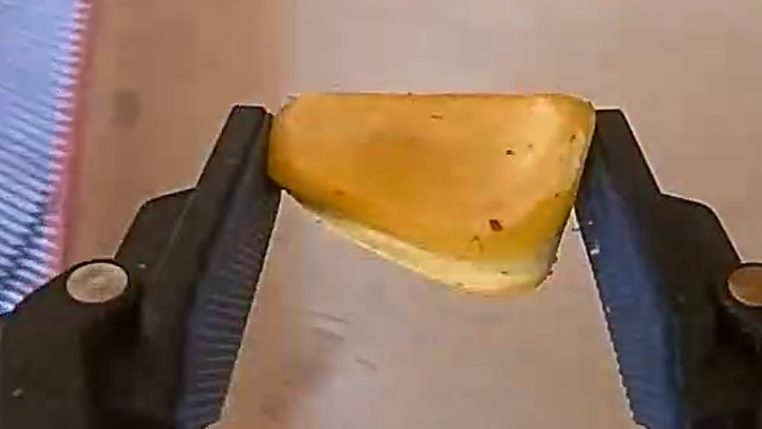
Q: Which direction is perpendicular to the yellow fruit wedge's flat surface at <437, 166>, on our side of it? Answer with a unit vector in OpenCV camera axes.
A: (-0.13, -0.43, -0.89)
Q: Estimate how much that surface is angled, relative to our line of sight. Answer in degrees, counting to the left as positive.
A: 5
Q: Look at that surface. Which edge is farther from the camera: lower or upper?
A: Upper
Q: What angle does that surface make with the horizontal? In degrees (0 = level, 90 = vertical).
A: 6 deg
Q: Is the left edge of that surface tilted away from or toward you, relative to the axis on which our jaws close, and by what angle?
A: Away by 6 deg
